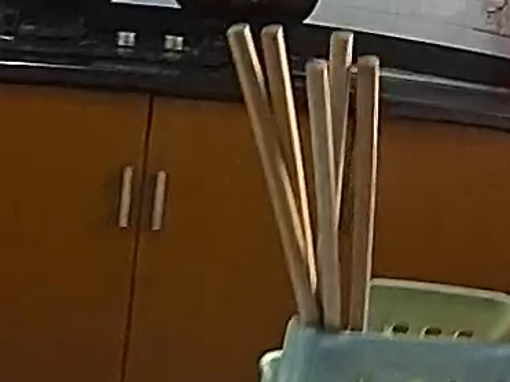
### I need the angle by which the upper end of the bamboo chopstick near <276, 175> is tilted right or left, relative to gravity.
22 degrees left

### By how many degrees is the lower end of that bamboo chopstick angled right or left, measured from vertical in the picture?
14 degrees right

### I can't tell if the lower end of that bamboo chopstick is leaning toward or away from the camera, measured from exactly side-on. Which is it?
Away from the camera

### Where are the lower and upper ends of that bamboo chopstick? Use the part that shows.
<311, 326> and <236, 25>

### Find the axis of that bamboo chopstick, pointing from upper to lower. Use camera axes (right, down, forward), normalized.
x=0.23, y=0.90, z=0.36

